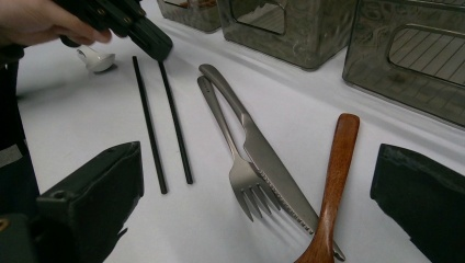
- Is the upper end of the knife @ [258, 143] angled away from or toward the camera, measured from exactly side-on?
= Away from the camera.
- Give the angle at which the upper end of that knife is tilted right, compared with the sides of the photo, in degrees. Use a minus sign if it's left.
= -31
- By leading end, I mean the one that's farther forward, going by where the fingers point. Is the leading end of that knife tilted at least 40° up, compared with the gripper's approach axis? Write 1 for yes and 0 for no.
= 0
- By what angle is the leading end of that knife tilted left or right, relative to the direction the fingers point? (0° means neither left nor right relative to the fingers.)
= Left by 22°.
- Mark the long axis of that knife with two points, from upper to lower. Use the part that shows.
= [208, 60] and [312, 233]
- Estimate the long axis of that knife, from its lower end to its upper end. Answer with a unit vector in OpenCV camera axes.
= x=-0.34, y=-0.65, z=0.68
